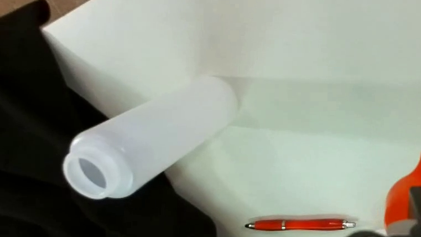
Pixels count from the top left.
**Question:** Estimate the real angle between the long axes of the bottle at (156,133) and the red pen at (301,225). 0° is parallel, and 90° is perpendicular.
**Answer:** 90°.

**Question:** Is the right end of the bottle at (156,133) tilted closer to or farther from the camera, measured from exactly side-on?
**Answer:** Farther.

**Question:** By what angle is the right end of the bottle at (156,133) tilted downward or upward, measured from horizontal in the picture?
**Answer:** Up by 32°.

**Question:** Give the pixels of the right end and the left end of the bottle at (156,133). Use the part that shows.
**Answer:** (231,88) and (71,186)

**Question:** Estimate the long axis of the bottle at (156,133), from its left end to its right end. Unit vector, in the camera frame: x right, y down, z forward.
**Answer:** (0.53, -0.39, 0.75)

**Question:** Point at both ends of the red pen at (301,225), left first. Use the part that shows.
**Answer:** (245,225) and (355,224)

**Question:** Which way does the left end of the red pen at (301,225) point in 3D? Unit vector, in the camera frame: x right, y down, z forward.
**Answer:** (-0.79, 0.11, 0.61)

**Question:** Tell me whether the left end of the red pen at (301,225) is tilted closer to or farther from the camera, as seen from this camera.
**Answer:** Farther.

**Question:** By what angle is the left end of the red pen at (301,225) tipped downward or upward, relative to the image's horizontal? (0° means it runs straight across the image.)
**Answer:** Down by 1°.

